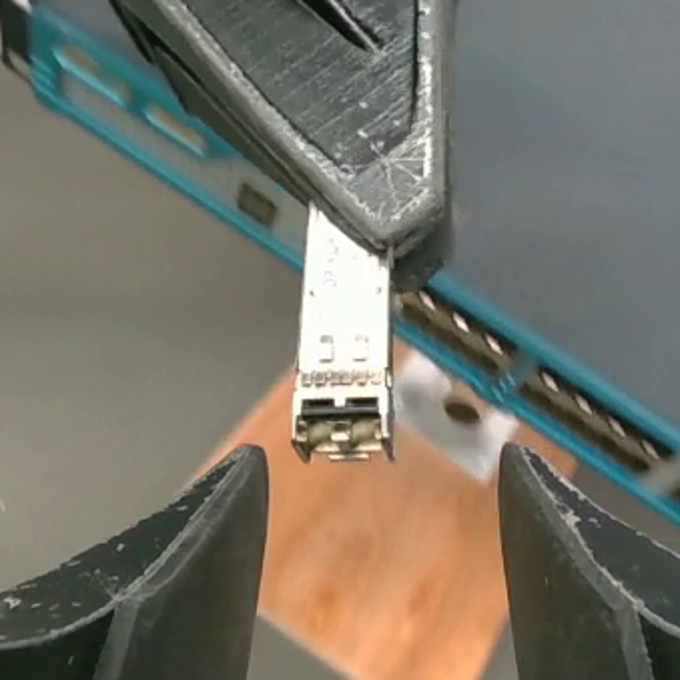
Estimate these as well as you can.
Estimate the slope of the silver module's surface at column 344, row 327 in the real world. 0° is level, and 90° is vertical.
26°
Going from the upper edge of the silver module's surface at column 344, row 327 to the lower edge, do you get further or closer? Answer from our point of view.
Closer
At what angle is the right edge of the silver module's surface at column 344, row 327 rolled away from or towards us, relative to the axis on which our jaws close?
Towards by 6°
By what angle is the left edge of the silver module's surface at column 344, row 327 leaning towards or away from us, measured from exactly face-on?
Away by 10°
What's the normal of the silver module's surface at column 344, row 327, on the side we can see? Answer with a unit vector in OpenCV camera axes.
(-0.16, -0.50, -0.85)
